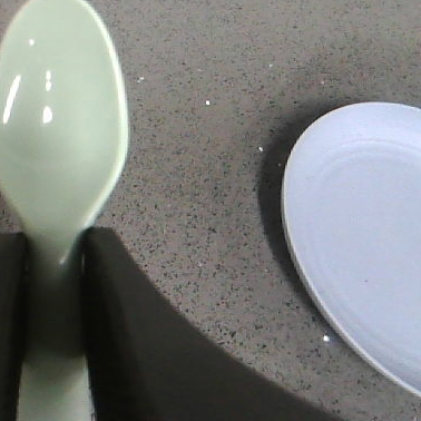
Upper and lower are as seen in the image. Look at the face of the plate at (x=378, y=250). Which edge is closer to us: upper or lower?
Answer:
The lower edge
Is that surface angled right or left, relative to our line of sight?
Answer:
Right
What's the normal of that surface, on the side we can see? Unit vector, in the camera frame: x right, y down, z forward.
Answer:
(0.41, -0.38, -0.83)
